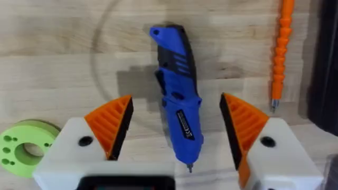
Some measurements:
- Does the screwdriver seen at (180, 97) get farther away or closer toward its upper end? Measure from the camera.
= Closer
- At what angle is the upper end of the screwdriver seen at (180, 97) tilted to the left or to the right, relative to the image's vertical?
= To the left by 9 deg
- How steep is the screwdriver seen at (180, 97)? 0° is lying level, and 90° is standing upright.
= 4 deg
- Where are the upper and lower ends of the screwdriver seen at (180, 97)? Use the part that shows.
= (168, 23) and (192, 172)
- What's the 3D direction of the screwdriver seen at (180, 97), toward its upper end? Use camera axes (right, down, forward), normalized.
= [-0.16, -0.95, -0.27]
